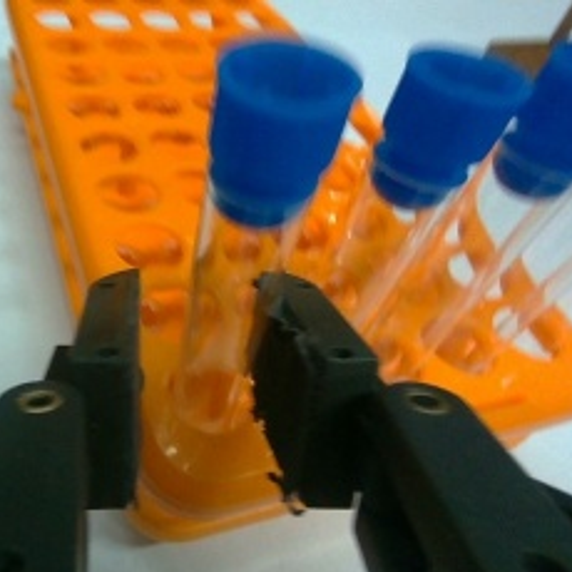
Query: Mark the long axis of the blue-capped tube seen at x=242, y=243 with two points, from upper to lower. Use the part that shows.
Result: x=292, y=39 and x=196, y=429
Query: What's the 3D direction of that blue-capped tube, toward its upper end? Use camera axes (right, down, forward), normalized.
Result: x=0.22, y=-0.61, z=-0.76
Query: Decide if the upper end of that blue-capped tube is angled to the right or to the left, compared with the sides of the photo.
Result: to the right
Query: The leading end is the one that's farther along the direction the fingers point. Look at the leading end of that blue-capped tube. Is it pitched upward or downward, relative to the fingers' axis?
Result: downward
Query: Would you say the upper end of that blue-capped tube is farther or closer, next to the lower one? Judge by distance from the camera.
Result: closer
